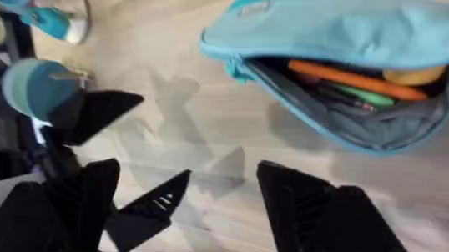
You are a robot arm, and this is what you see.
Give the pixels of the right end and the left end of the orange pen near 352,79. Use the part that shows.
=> 426,99 and 288,63
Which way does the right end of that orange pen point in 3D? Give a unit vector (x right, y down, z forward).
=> x=0.88, y=0.34, z=-0.32
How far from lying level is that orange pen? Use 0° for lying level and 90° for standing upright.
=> 10 degrees.
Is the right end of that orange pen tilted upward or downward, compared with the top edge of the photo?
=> Down.
